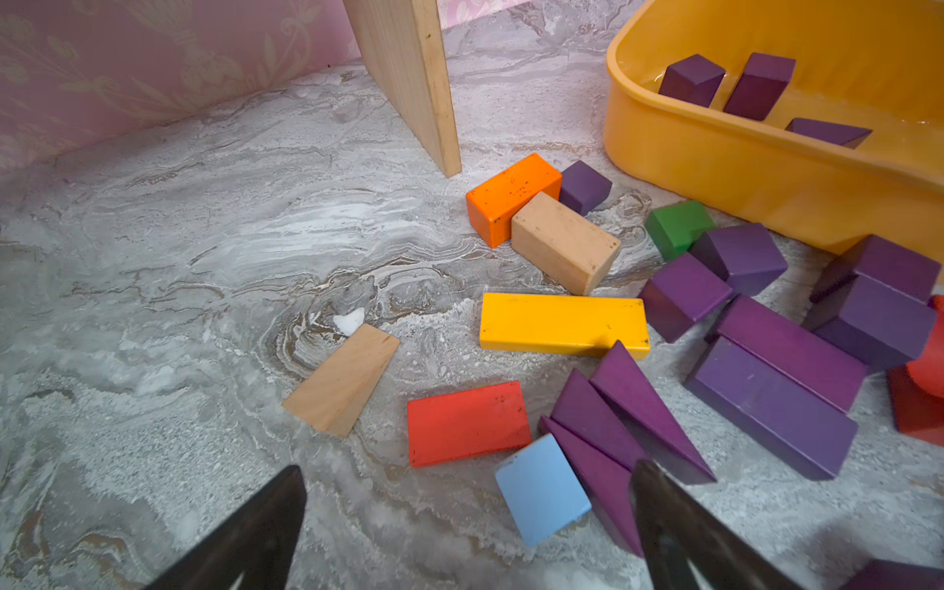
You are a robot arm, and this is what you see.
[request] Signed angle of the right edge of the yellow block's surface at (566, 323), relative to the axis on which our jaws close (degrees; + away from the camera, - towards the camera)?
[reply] -6
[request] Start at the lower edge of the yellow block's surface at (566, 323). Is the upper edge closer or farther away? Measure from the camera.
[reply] Farther away
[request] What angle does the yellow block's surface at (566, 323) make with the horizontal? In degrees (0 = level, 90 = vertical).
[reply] 1 degree
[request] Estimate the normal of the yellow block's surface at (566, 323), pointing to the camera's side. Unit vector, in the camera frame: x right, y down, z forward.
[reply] (-0.10, -0.47, -0.88)
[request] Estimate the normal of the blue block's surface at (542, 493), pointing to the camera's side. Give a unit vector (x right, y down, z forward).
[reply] (-0.10, -0.48, -0.87)
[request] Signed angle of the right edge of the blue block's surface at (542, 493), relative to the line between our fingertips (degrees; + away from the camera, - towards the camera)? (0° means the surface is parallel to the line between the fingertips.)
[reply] -6
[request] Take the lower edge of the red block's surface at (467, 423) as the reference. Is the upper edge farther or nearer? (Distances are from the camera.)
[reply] Farther
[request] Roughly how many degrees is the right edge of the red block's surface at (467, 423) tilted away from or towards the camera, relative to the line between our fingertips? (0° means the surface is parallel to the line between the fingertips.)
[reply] 6 degrees towards the camera
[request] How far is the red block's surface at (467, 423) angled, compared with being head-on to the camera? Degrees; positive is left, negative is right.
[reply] 7
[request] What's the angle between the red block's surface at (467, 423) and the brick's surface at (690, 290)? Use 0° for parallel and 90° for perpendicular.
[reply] 0 degrees
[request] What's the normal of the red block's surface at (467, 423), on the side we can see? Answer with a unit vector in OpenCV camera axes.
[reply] (-0.10, -0.47, -0.88)
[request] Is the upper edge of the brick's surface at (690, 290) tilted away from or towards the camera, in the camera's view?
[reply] Away from the camera
